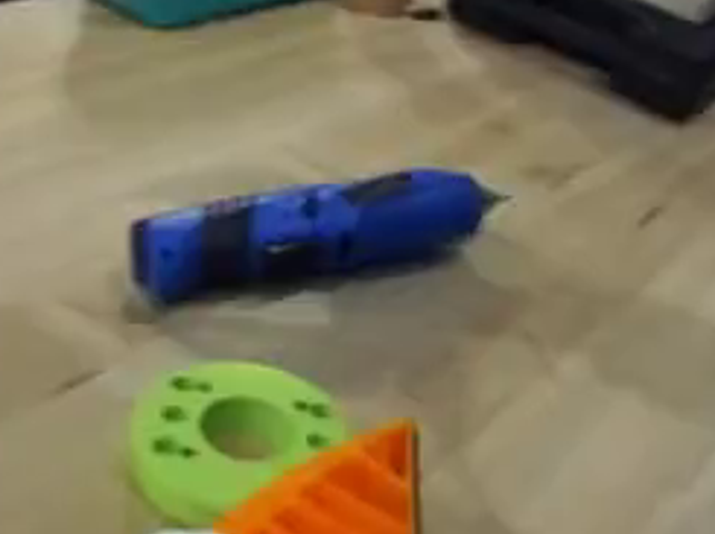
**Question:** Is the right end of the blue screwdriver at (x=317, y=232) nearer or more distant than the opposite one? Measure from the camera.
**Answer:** More distant

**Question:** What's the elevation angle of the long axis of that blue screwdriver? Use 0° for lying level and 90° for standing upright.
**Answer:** 2°

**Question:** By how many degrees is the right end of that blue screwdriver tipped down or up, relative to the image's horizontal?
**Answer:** 10° up

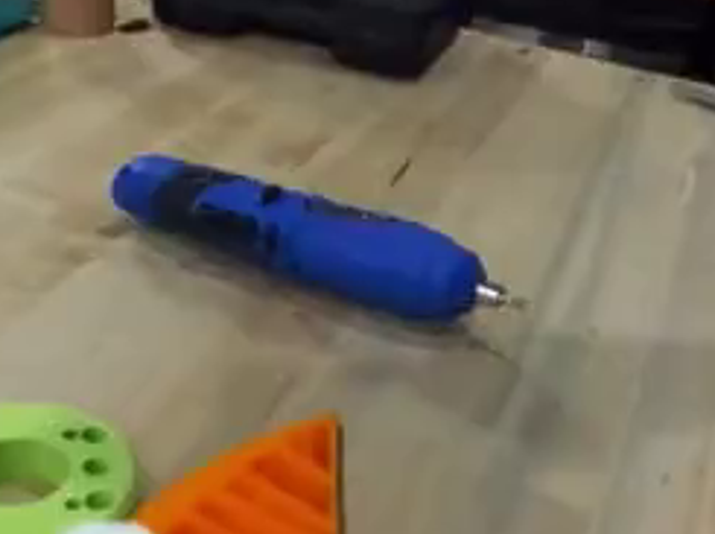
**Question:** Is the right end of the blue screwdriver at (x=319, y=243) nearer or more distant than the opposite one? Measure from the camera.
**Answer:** Nearer

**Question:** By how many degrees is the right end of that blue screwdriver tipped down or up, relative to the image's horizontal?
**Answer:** 18° down

